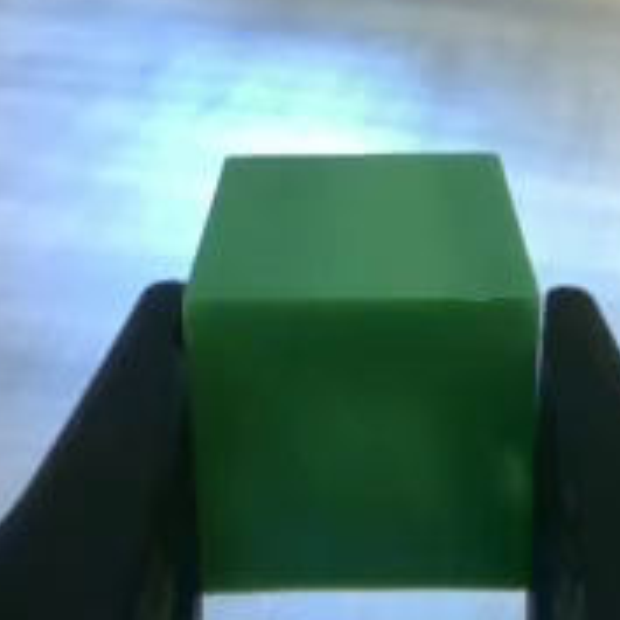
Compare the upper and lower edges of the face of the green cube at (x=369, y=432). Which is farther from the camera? The lower edge
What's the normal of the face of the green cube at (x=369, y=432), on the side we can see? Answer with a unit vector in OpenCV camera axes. (-0.02, 0.37, -0.93)
